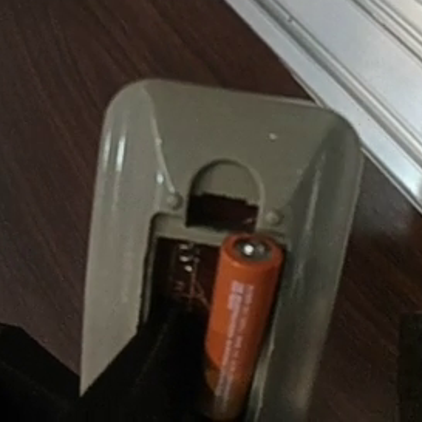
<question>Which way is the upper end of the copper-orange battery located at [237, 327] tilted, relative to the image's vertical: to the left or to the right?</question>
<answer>Right.</answer>
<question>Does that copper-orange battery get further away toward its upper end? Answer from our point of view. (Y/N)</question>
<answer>N</answer>
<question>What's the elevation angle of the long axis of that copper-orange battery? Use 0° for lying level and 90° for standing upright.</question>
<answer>5°.</answer>
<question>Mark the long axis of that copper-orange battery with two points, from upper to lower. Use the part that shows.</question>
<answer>[255, 234] and [218, 420]</answer>
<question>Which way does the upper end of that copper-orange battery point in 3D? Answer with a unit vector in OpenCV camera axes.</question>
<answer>[0.15, -0.89, -0.44]</answer>
